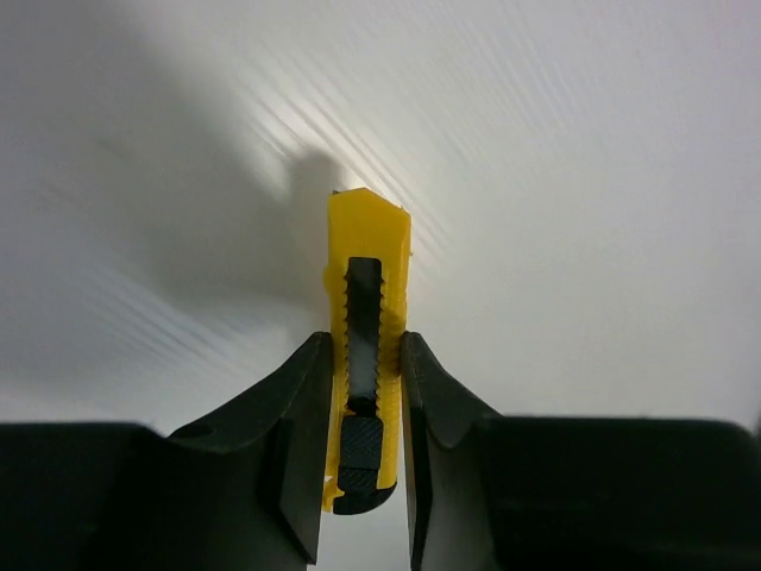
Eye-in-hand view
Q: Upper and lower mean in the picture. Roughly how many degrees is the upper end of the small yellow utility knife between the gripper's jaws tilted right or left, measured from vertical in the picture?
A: 2° right
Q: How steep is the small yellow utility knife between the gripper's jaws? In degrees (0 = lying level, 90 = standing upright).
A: 6°
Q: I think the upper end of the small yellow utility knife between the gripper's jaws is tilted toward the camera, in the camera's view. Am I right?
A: Yes
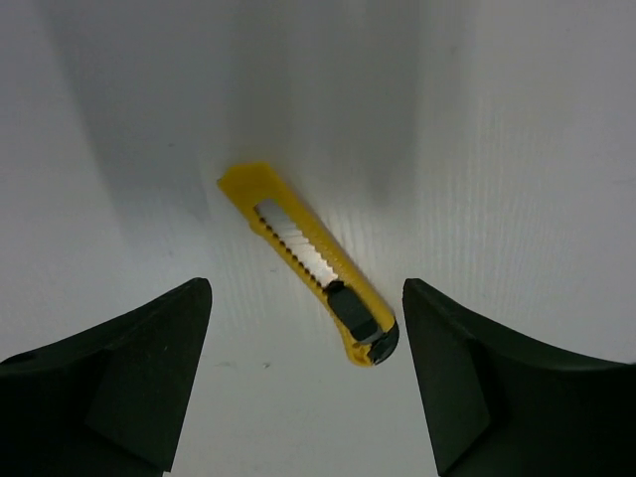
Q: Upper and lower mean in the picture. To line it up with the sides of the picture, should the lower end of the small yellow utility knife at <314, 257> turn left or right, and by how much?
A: Turn it 39° left
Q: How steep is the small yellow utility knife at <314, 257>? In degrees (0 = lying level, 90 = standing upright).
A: 3°
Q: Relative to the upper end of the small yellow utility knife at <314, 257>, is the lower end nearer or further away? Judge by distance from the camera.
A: Further away
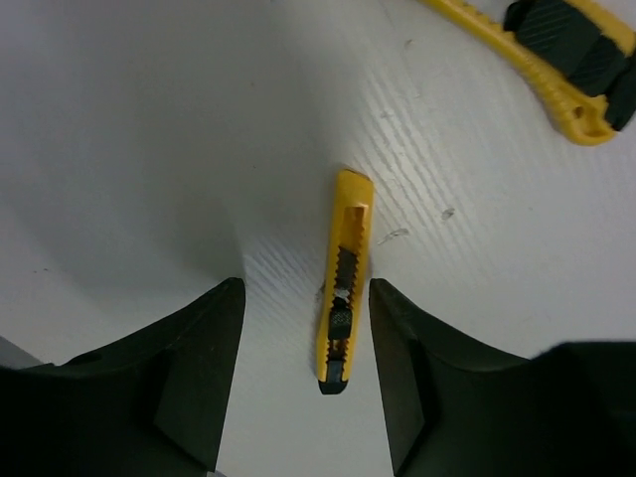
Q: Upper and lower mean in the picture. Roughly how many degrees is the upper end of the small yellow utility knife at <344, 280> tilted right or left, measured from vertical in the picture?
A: 7° right
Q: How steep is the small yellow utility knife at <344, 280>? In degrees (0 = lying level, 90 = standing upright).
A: 3°
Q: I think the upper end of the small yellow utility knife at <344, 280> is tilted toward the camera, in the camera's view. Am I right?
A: Yes
